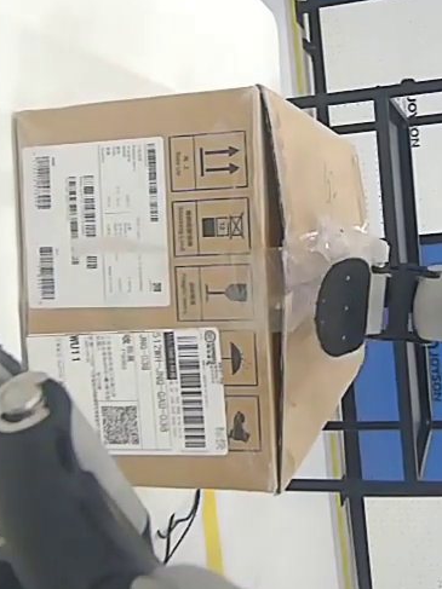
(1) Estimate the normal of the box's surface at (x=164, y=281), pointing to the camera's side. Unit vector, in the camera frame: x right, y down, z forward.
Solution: x=-0.39, y=0.11, z=-0.92
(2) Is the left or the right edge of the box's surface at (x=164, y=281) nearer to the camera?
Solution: the right edge
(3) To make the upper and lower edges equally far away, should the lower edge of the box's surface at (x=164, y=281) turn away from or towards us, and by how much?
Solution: turn it towards us by 6 degrees
